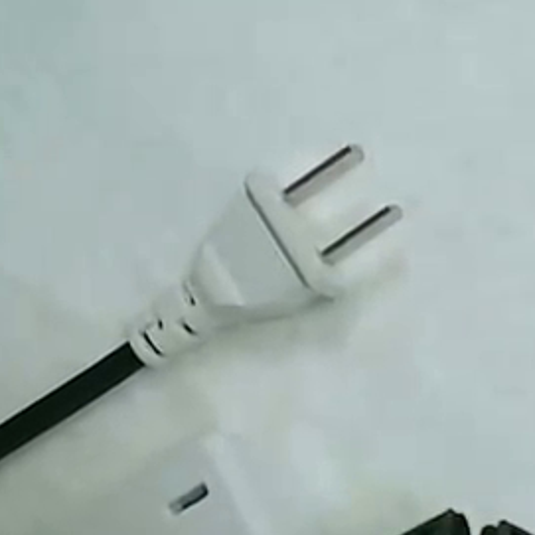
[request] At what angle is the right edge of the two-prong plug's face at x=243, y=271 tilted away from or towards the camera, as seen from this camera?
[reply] Towards the camera by 27 deg.
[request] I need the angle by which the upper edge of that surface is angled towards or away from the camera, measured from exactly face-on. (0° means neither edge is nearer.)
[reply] Towards the camera by 1 deg.
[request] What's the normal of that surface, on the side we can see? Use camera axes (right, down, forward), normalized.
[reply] (-0.44, 0.01, -0.90)
